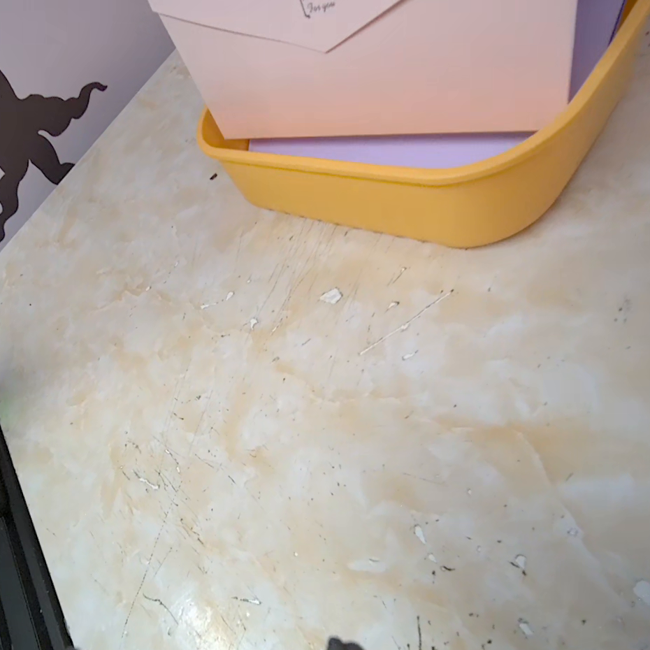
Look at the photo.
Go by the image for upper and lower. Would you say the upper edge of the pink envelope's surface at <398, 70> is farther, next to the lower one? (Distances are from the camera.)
no
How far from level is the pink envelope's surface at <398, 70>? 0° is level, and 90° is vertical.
88 deg
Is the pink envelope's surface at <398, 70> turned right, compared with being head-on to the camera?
no
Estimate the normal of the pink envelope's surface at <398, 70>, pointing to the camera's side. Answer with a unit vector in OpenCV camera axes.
(-0.42, 0.79, -0.45)
